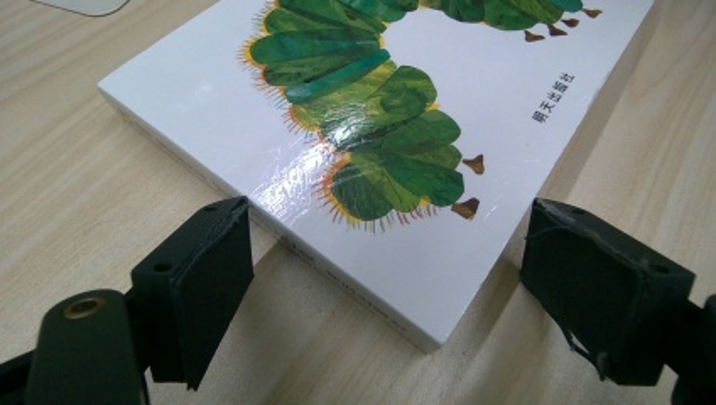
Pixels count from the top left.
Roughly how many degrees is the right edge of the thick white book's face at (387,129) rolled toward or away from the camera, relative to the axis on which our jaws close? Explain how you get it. Normal (right, down, forward): (0.02, -0.46, -0.89)
Line between the fingertips: (1.00, 0.00, 0.00)
Result: Away from the camera by 1°
